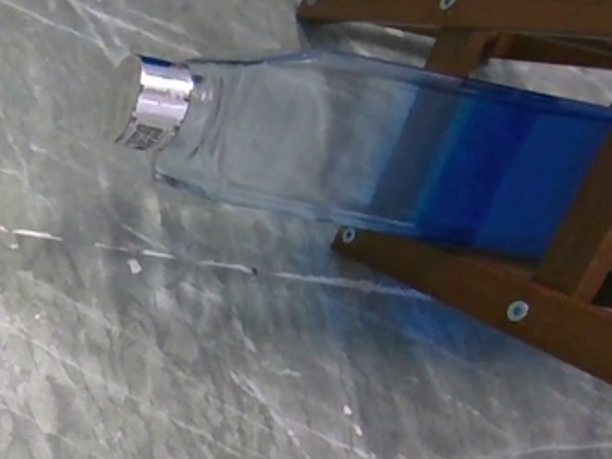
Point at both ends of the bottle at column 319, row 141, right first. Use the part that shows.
column 578, row 195 and column 109, row 96
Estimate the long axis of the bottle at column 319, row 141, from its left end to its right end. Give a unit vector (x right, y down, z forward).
x=0.83, y=0.24, z=0.51
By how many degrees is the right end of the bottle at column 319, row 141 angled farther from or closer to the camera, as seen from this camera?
farther from the camera by 31 degrees
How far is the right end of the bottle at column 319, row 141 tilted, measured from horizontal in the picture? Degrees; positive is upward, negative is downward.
-12
